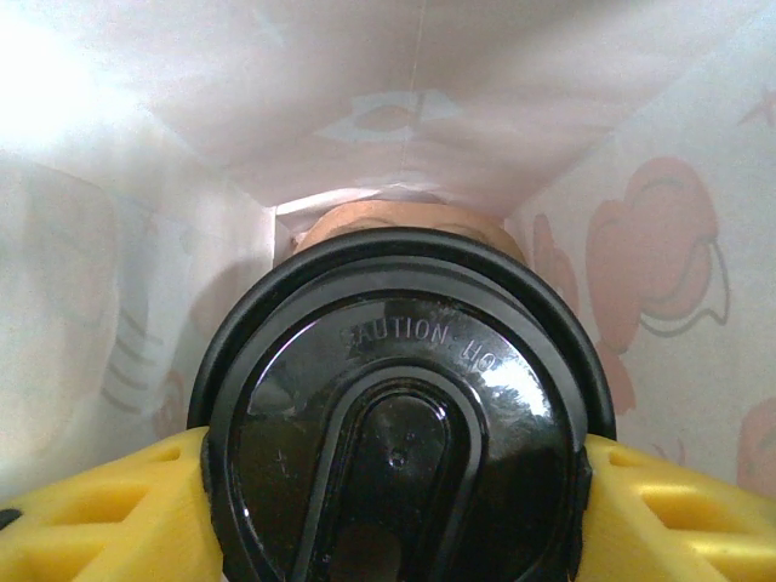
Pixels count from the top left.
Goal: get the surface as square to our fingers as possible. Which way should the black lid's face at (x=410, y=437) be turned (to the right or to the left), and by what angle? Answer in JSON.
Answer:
{"turn": "none", "degrees": 0}
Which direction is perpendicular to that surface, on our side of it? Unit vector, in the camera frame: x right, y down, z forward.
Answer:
[-0.02, -0.03, -1.00]
